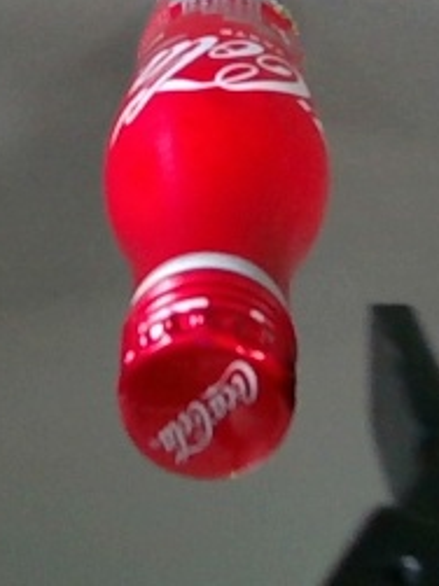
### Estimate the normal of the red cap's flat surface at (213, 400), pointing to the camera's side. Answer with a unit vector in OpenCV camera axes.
(-0.01, 0.45, -0.89)

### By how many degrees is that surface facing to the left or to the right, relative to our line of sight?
1 deg left

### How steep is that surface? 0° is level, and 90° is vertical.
6 deg

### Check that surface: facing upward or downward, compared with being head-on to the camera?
down

